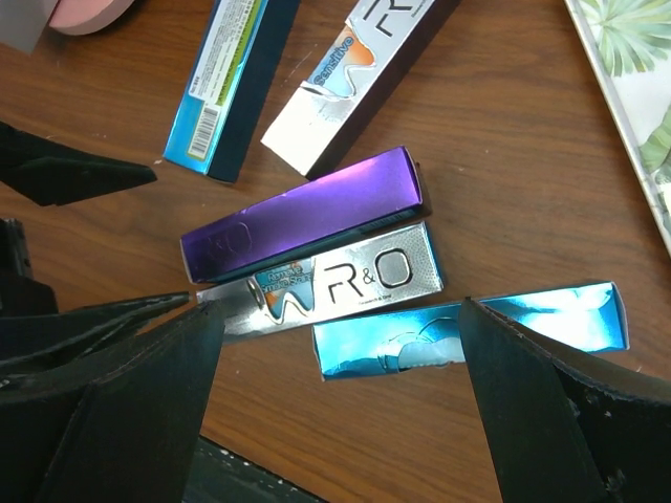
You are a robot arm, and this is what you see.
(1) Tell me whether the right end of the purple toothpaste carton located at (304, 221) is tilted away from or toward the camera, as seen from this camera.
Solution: Toward
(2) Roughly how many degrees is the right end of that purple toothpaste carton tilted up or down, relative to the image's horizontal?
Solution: 22 degrees up
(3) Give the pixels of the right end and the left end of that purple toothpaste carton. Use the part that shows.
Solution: (420, 175) and (185, 268)
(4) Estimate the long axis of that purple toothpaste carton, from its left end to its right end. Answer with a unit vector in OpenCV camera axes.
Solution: [0.89, -0.32, -0.33]
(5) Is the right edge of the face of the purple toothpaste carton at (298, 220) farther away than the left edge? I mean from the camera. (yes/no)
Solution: No
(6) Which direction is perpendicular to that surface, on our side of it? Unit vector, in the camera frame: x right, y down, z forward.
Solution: [-0.34, 0.01, -0.94]
